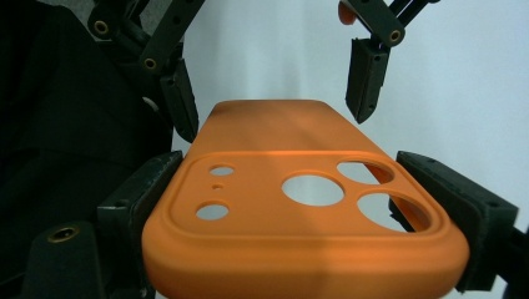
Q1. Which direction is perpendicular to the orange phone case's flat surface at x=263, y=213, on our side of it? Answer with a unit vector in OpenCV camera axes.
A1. [0.02, -0.89, -0.45]

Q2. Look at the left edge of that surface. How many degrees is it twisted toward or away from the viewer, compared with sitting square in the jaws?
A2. Toward by 1°

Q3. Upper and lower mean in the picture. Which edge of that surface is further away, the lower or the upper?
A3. Upper

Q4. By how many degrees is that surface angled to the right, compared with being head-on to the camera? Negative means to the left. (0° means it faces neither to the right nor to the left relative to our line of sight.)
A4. 2

